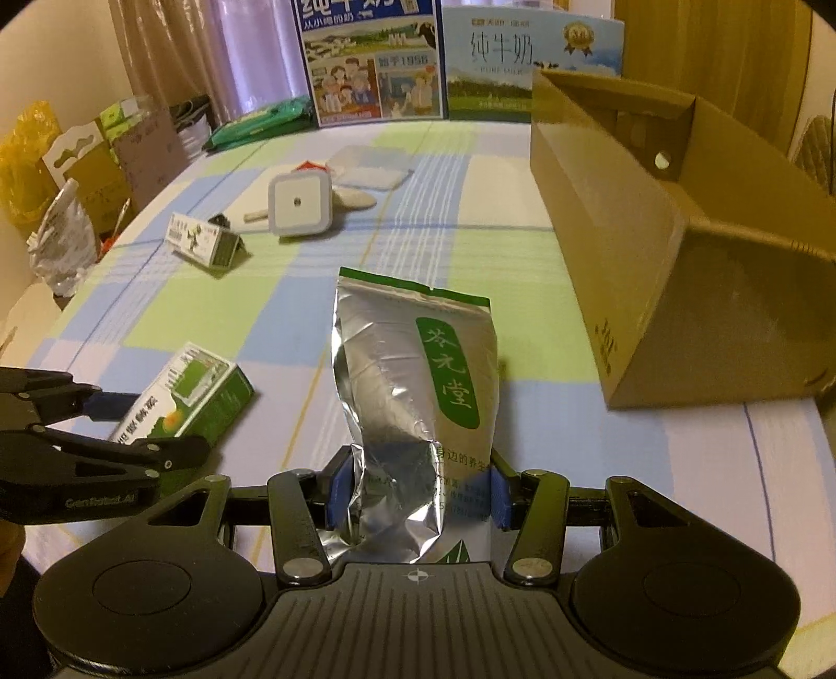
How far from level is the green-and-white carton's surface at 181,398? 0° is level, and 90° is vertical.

7 degrees

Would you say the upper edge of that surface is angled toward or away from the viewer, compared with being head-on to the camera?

away

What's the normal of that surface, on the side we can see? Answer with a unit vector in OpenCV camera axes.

[0.04, -0.67, -0.74]

